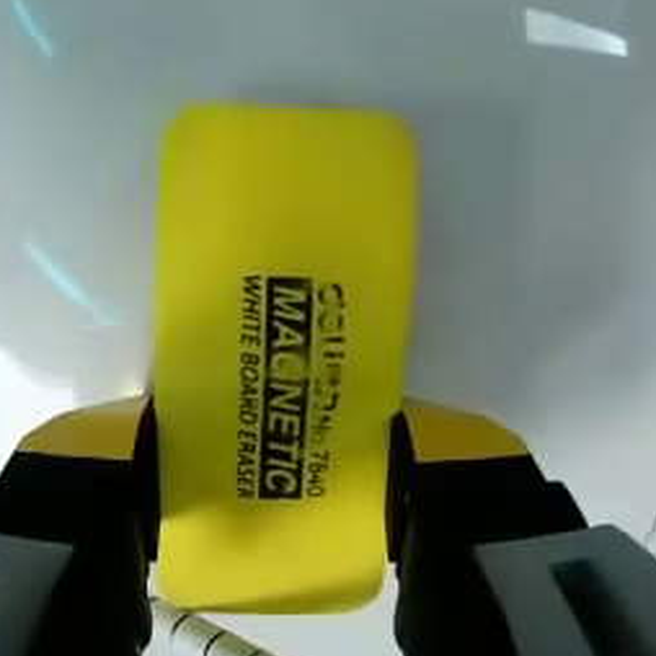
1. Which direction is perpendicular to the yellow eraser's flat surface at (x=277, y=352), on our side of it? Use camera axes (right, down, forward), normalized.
[0.13, 0.17, -0.98]
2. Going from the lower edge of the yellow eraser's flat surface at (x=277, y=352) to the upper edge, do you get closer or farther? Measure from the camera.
Closer.
